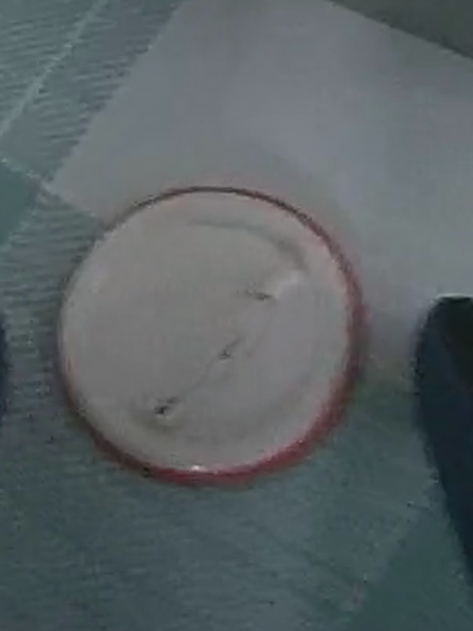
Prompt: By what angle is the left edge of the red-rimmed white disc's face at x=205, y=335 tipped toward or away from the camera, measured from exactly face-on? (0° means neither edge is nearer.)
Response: away by 8 deg

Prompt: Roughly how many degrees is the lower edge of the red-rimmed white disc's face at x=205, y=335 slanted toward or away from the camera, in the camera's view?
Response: toward by 15 deg

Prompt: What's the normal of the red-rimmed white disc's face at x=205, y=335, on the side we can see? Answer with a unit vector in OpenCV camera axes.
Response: (-0.10, -0.28, -0.95)

